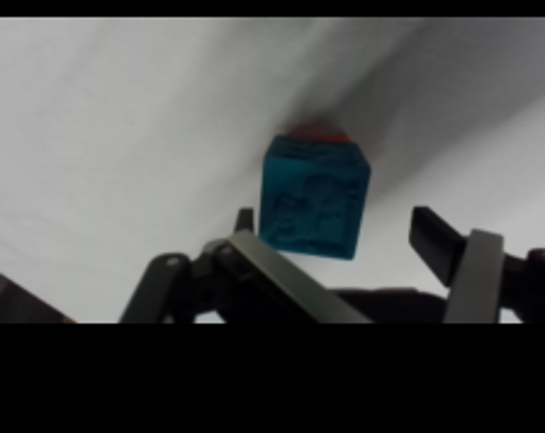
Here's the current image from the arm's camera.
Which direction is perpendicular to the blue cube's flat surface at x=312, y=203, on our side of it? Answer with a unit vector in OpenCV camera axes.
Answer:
(-0.10, 0.42, -0.90)
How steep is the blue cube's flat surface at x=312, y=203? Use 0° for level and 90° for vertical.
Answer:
5 deg
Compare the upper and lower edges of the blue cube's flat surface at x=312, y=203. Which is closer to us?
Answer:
upper
